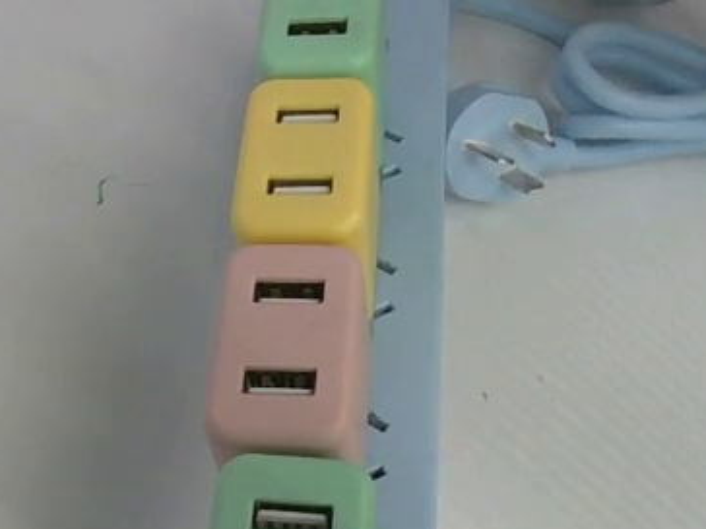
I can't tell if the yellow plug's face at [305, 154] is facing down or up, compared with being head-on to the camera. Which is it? up
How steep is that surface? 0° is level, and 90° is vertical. 16°
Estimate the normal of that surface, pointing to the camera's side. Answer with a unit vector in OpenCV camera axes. x=0.02, y=-0.58, z=-0.82
